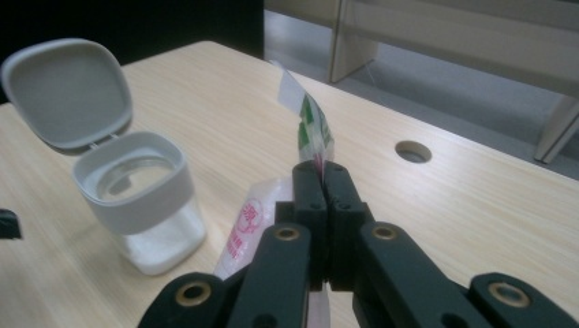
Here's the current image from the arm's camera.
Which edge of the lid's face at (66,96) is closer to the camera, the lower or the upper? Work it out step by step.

Normal (right, down, forward): [0.80, 0.41, -0.45]
Result: the upper edge

